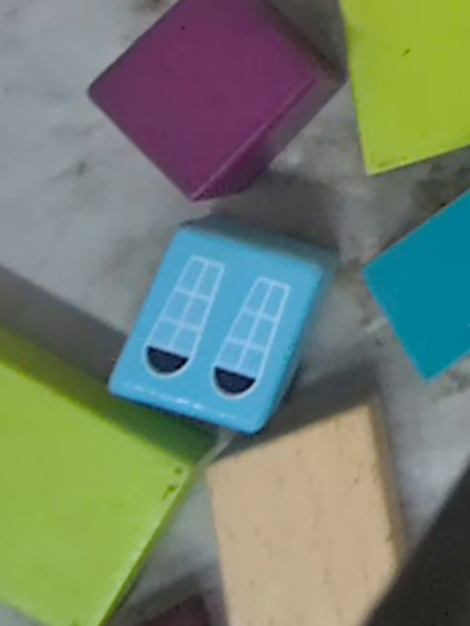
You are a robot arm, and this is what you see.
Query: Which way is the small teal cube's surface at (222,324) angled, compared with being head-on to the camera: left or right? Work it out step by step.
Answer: Normal (right, down, forward): (-0.24, 0.11, -0.97)
Result: left
